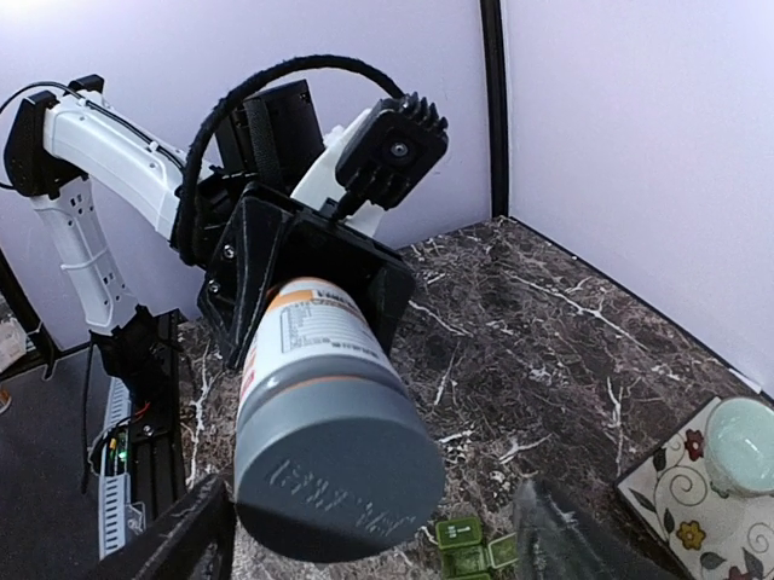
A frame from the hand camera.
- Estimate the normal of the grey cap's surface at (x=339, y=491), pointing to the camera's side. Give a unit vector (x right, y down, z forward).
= (0.23, 0.26, -0.94)
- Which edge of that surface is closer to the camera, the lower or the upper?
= the upper edge
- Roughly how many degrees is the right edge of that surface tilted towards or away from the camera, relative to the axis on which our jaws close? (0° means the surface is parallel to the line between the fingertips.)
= 12 deg away from the camera
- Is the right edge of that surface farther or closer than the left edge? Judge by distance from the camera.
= farther
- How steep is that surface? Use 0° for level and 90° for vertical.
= 72 deg
